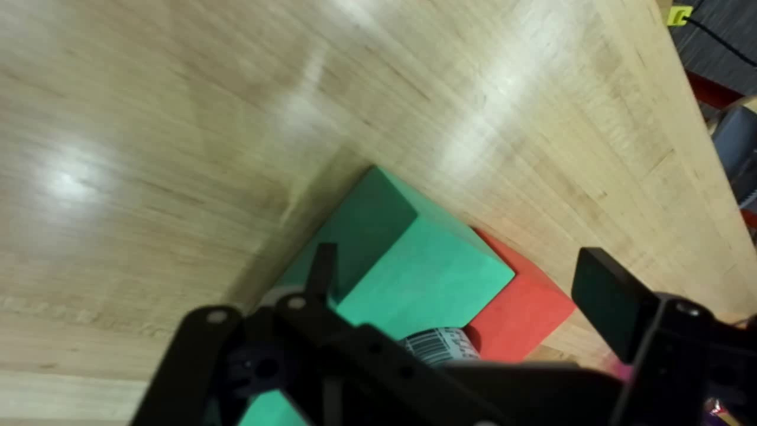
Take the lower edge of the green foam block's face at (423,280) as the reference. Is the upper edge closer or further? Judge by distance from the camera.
closer
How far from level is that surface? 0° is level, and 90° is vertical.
1°
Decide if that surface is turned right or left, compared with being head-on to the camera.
right
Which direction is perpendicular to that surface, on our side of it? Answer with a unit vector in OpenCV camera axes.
(0.42, 0.56, -0.71)
